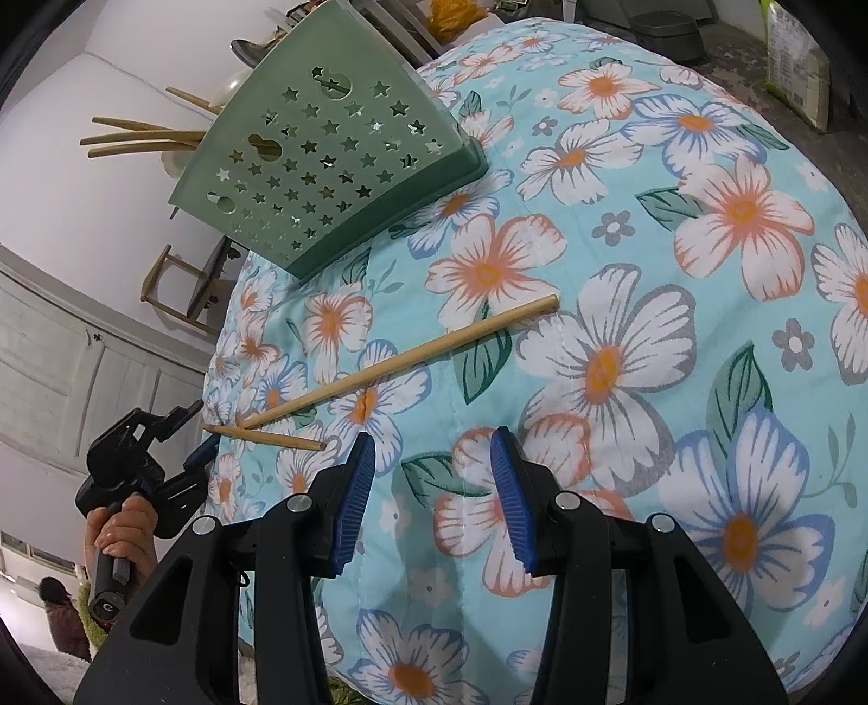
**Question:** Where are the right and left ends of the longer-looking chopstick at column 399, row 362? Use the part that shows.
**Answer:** column 557, row 298 and column 242, row 427

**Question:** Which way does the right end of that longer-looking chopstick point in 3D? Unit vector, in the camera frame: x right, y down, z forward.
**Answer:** [0.82, -0.33, -0.46]

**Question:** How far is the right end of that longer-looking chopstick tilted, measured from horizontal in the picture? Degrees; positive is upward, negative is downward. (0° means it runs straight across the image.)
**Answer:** 22

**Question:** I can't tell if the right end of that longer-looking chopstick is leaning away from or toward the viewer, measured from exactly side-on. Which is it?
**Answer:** Toward

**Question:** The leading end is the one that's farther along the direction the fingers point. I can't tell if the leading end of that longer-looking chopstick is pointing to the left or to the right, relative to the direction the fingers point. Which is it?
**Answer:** Left

